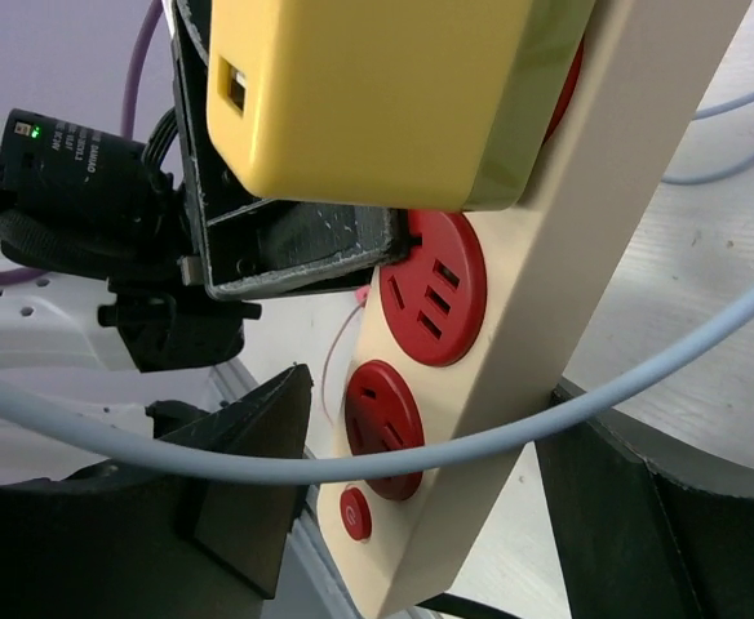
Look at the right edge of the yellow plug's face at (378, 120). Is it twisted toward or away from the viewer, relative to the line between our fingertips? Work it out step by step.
Normal (right, down, forward): (0.45, 0.56, -0.70)
Line between the fingertips: (1.00, 0.00, -0.09)
Result: Away
